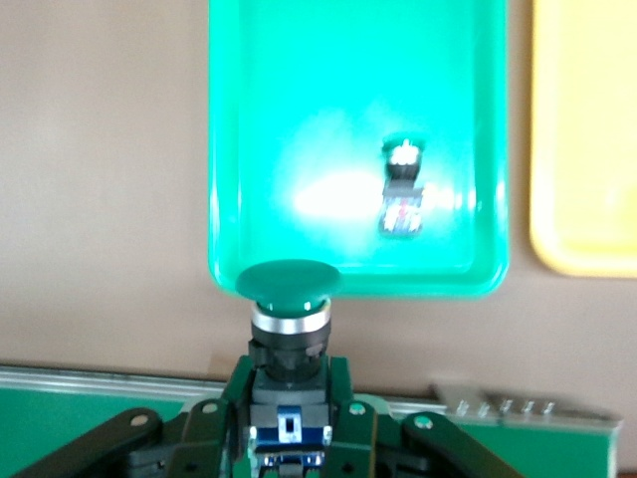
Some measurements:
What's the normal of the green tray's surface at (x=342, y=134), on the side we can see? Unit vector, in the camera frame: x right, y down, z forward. (-0.13, -0.02, -0.99)
